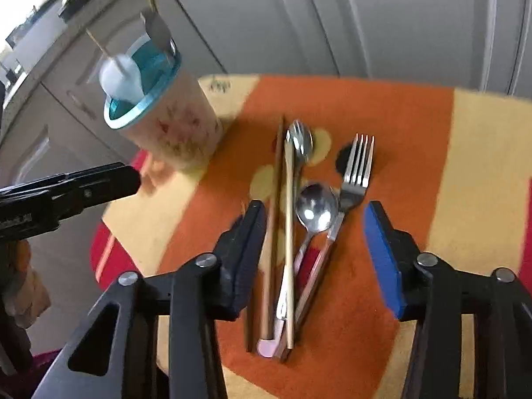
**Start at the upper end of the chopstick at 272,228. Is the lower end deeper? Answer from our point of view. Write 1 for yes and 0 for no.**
0

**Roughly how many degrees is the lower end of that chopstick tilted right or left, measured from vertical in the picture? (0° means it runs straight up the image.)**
5 degrees left

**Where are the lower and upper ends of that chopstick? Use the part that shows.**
265,339 and 283,116

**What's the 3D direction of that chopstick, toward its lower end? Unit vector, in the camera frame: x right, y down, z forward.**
x=-0.10, y=0.90, z=-0.42

